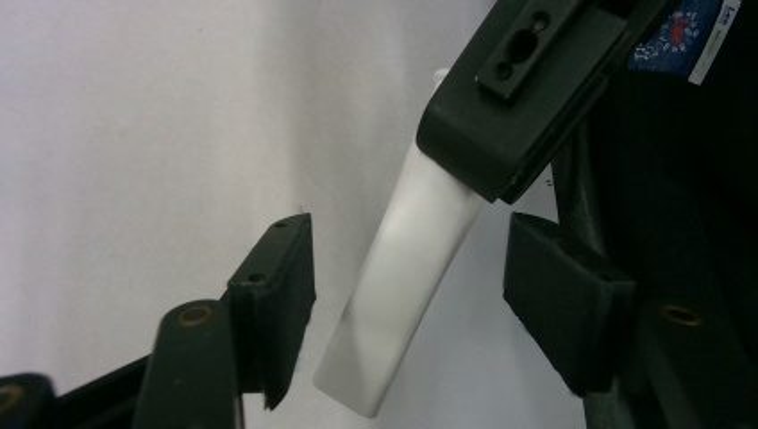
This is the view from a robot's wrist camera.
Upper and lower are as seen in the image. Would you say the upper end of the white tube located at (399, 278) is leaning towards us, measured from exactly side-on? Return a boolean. true
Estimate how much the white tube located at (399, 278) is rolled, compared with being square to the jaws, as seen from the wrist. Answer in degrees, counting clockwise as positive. 23
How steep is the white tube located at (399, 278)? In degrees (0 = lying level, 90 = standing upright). 23 degrees
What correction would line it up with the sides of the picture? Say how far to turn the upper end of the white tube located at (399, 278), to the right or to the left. turn it 25 degrees left
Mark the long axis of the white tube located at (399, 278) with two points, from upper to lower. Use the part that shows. (453, 160) and (341, 404)
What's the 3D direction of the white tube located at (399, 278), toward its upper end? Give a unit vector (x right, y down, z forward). [0.39, -0.90, -0.21]
